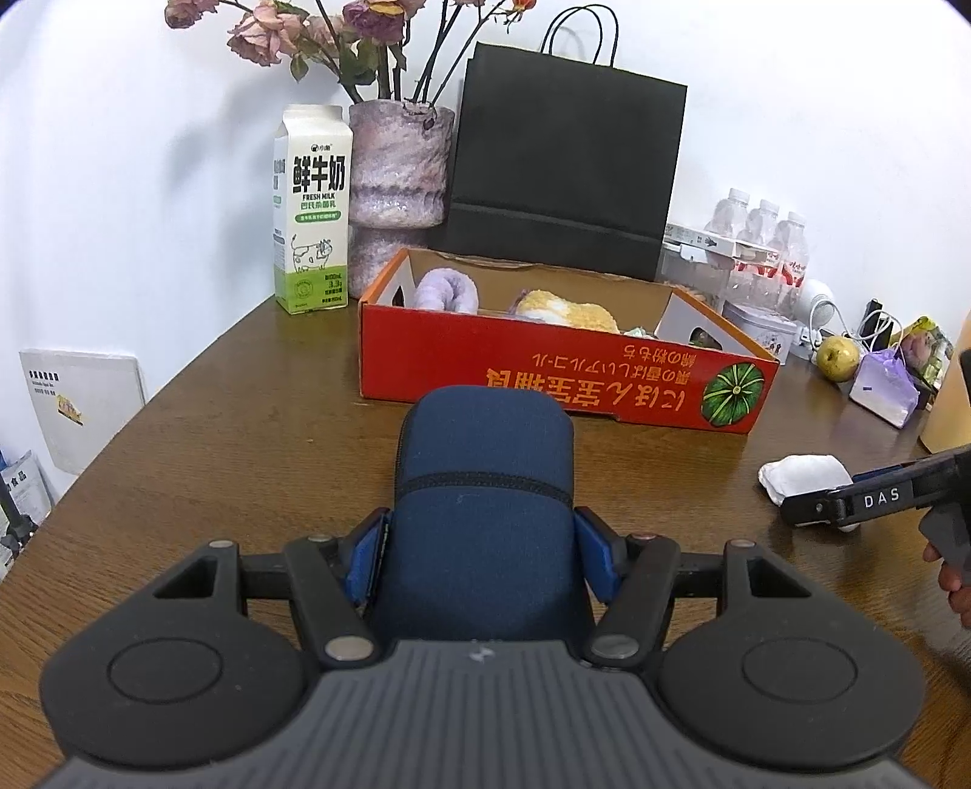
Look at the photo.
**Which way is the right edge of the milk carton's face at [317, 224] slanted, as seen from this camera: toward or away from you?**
Away

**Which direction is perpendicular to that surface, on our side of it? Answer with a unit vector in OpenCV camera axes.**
[0.61, 0.42, -0.67]

